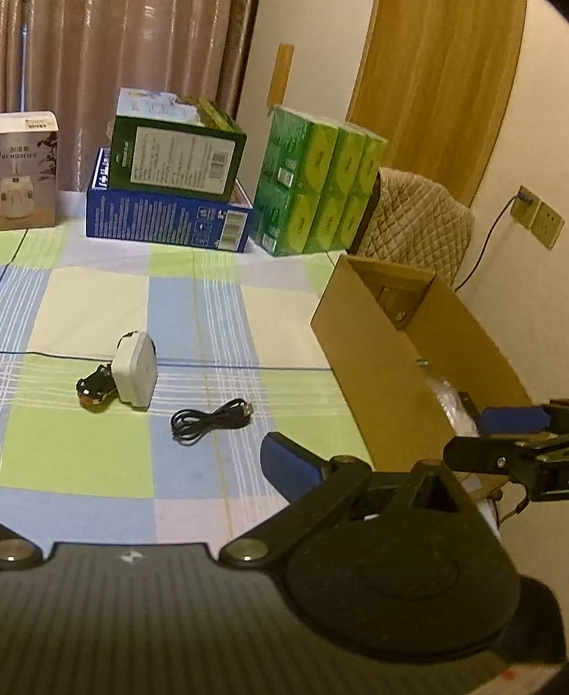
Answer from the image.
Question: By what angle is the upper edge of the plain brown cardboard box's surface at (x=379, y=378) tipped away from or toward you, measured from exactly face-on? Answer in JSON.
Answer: {"direction": "toward", "degrees": 3}

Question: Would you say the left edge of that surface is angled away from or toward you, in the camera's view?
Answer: Away.

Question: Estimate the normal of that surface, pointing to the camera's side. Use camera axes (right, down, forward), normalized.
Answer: [-0.90, 0.00, -0.44]

